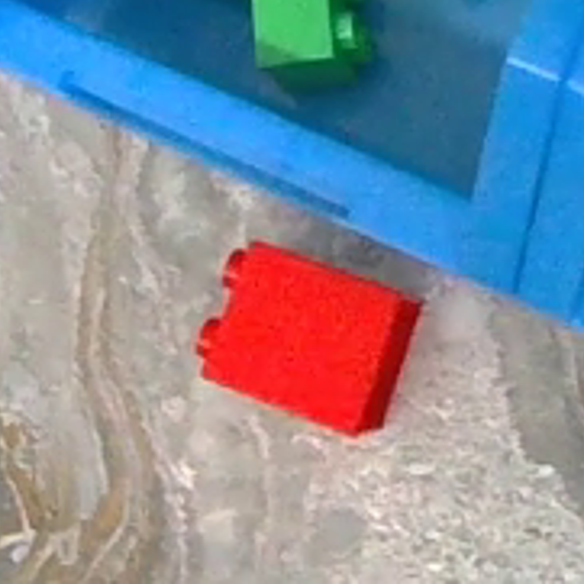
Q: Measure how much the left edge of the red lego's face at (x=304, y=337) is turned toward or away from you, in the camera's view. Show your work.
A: Normal (right, down, forward): (-0.25, -0.05, -0.97)
Result: Away by 14°.
